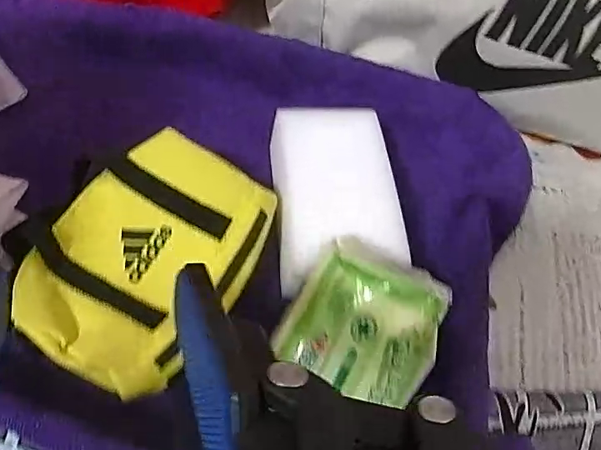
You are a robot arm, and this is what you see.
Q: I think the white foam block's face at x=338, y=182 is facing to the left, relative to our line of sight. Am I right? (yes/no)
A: No
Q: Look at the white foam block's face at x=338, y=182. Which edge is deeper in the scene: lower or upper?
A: The upper edge
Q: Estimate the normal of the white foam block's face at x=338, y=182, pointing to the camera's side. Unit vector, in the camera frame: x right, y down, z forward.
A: [0.14, -0.49, -0.86]
